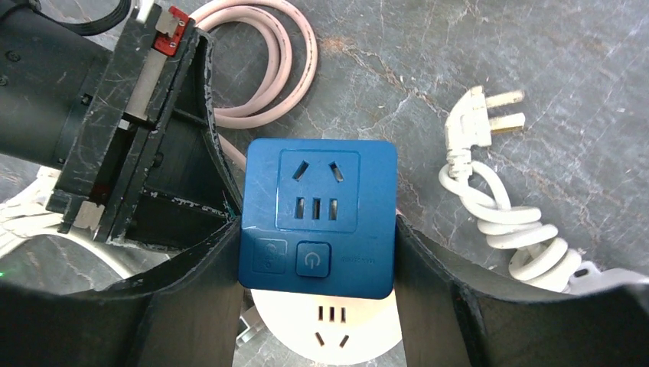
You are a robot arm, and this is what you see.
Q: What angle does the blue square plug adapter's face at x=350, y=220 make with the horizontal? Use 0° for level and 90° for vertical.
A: 7 degrees
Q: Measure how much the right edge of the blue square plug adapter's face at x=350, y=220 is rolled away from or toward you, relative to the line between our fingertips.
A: toward by 6 degrees
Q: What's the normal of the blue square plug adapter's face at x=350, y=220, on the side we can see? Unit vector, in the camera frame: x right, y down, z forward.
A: (-0.09, -0.09, -0.99)
